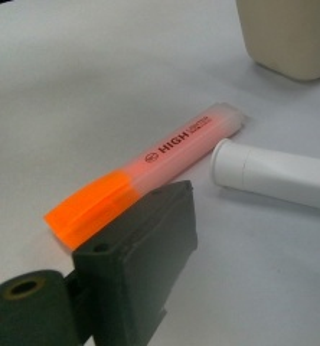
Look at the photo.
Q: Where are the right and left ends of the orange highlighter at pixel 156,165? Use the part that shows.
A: 239,109 and 53,234
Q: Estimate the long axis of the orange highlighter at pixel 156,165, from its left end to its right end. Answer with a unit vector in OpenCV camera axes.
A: [0.78, -0.59, 0.19]
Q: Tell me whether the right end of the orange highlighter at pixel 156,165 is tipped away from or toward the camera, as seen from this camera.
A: Away.
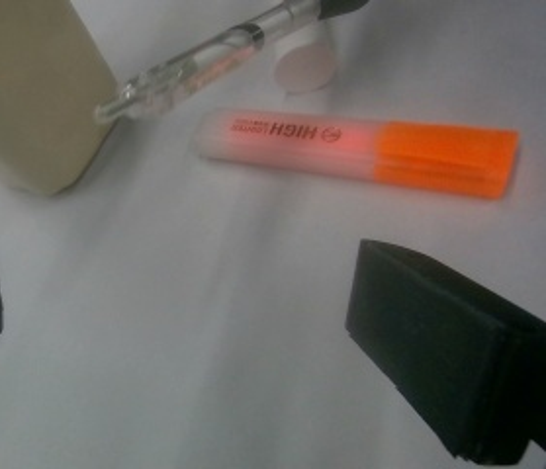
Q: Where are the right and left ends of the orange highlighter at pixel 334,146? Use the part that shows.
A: 512,166 and 197,130
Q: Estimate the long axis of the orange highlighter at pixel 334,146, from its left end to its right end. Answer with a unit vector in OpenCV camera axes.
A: [0.92, 0.24, -0.30]
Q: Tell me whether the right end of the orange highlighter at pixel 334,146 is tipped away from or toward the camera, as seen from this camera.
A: Toward.
